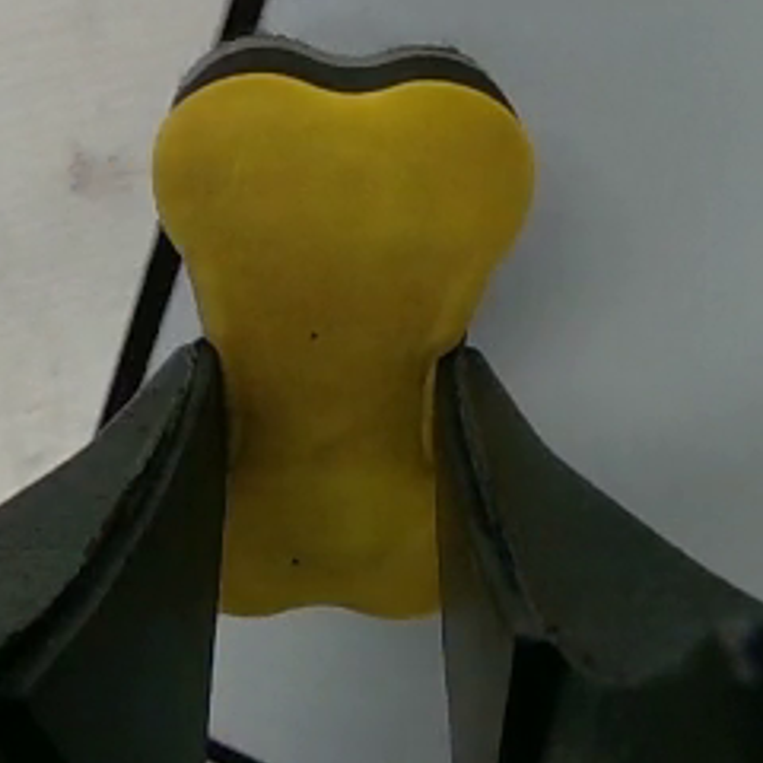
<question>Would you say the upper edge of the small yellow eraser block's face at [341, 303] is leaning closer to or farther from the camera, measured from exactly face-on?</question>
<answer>Closer to the camera.</answer>
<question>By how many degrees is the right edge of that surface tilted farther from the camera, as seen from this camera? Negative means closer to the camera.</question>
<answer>-2</answer>
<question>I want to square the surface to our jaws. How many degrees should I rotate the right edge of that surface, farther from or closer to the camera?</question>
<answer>Turn it 1 deg closer to the camera.</answer>
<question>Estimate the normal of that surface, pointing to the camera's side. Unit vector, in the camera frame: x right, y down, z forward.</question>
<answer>x=-0.01, y=0.49, z=-0.87</answer>
